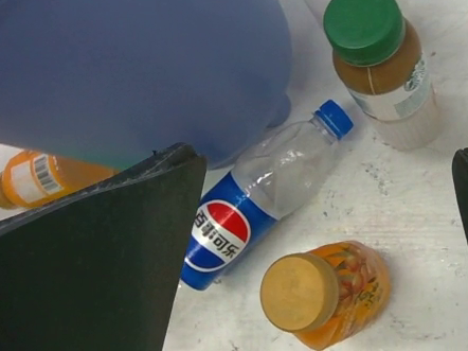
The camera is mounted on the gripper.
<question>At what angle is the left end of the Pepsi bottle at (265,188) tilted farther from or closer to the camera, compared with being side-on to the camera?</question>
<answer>Closer by 3 degrees</answer>
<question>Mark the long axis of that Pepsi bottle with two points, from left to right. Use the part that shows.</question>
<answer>(177,274) and (343,110)</answer>
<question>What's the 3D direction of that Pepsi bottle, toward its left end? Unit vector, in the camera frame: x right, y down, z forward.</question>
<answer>x=-0.72, y=0.69, z=-0.03</answer>
